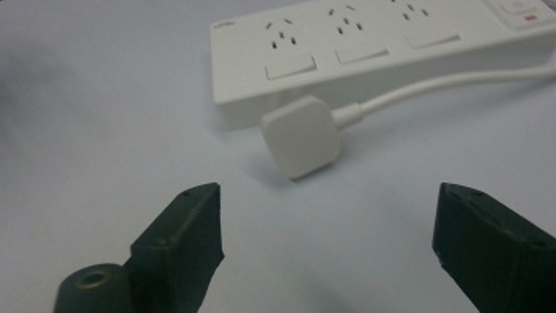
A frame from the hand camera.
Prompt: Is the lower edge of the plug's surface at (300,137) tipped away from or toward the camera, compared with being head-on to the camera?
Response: Away from the camera.

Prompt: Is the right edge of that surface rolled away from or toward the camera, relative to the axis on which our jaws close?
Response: Away from the camera.

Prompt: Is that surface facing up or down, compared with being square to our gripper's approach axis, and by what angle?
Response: Down by 7°.

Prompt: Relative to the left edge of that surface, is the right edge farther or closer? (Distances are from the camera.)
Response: Farther.

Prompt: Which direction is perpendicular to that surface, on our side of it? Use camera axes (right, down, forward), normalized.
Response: [0.15, 0.34, -0.93]

